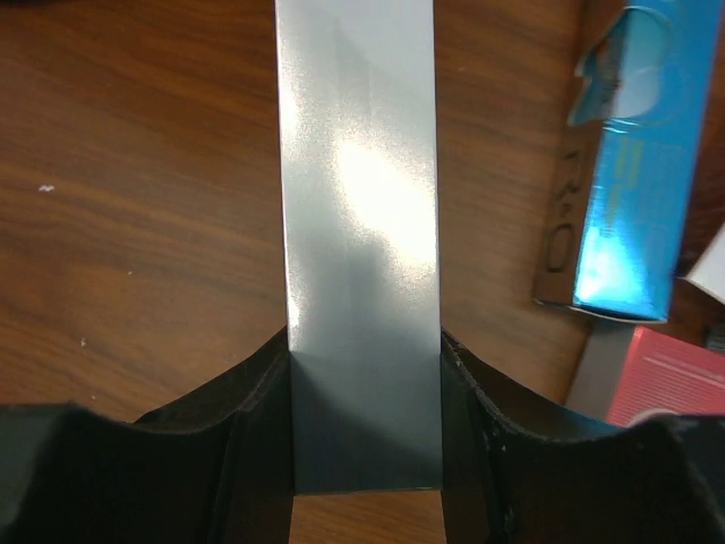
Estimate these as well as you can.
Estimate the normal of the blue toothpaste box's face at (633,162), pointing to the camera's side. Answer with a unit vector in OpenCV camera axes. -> x=-0.07, y=-0.04, z=-1.00
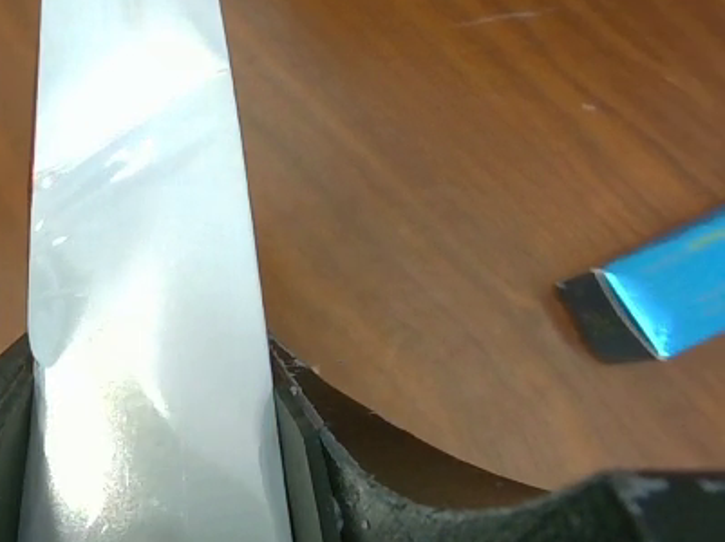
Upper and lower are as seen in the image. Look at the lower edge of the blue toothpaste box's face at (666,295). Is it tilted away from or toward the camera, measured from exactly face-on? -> toward the camera
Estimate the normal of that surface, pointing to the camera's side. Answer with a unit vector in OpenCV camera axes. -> x=0.06, y=-0.22, z=-0.97
